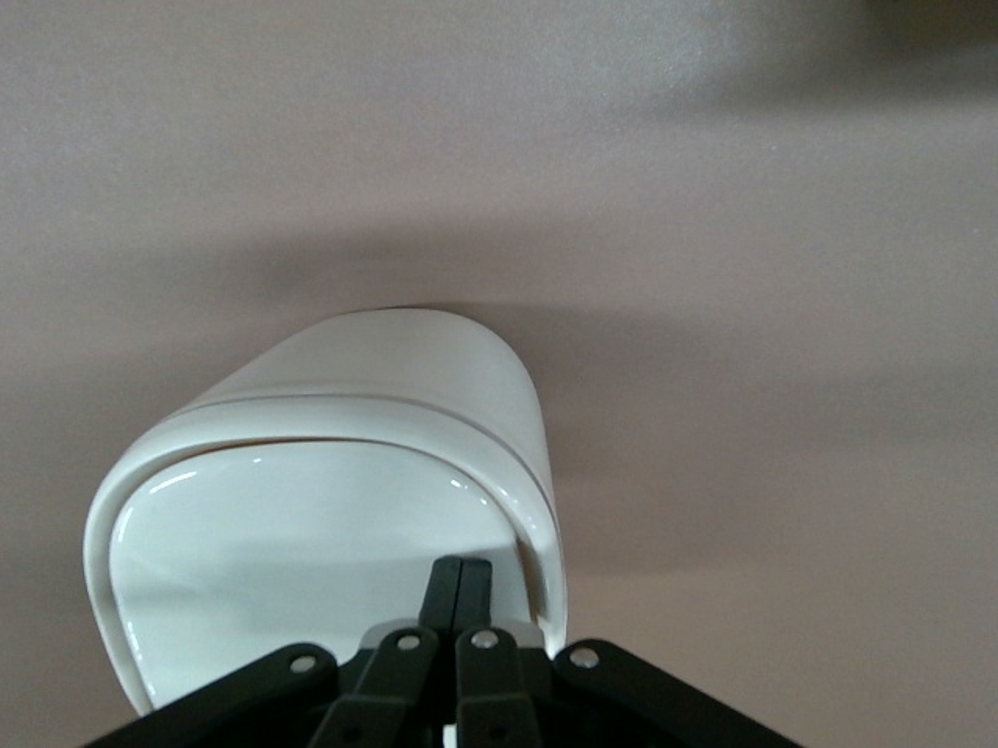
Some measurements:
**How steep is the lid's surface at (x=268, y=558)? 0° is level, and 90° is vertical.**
1 degree

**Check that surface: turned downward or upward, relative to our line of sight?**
Down

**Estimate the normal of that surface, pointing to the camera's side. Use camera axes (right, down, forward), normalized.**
[-0.05, 0.35, -0.94]

